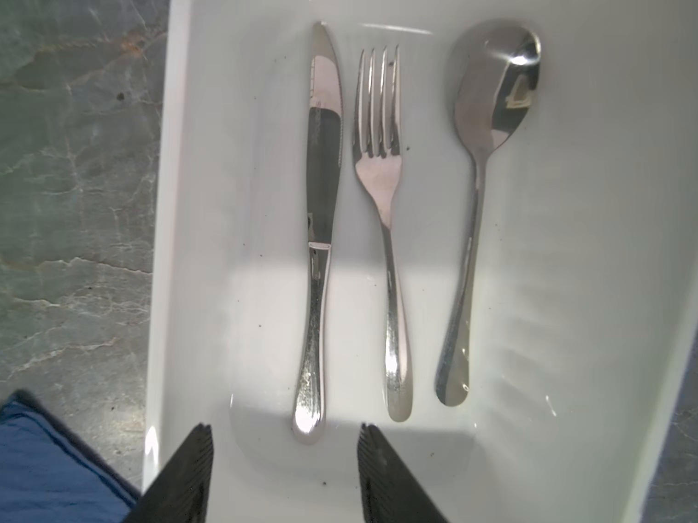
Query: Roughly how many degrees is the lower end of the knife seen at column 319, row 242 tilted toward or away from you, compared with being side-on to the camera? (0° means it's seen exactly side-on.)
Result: away by 5°
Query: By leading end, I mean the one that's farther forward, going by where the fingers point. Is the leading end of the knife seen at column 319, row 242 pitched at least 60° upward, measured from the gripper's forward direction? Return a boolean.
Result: true
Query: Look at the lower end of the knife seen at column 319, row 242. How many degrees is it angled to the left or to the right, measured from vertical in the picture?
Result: left by 3°
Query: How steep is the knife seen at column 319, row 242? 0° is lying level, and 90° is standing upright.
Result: 0°
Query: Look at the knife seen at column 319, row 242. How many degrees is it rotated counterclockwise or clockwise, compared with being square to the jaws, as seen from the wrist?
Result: CW by 2°
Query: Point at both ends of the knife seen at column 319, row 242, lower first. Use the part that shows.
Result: column 309, row 440 and column 329, row 25
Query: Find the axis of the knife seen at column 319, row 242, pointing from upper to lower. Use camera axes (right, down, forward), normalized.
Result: x=-0.06, y=0.99, z=0.12
